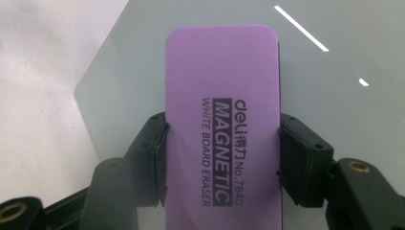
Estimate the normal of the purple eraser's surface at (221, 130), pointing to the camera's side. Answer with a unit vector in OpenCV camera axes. x=-0.11, y=-0.01, z=-0.99
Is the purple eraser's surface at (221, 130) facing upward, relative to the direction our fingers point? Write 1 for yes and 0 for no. 1
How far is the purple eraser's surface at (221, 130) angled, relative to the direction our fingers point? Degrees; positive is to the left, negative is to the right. 7
